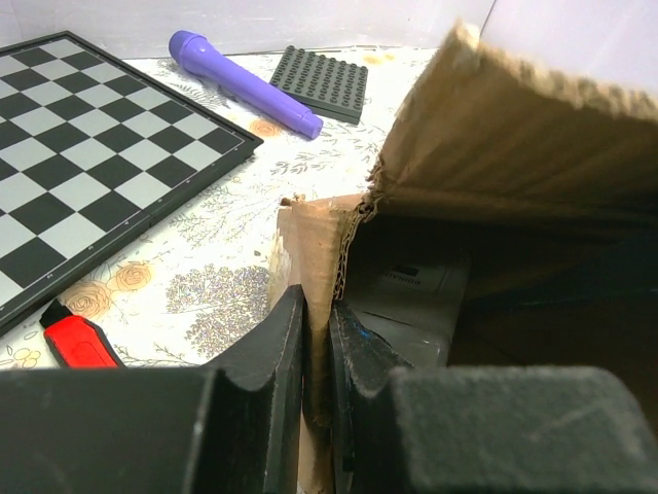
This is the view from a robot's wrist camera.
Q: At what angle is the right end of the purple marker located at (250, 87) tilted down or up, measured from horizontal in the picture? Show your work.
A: Ends: right (319, 131); left (171, 38)
Result: 32° down.
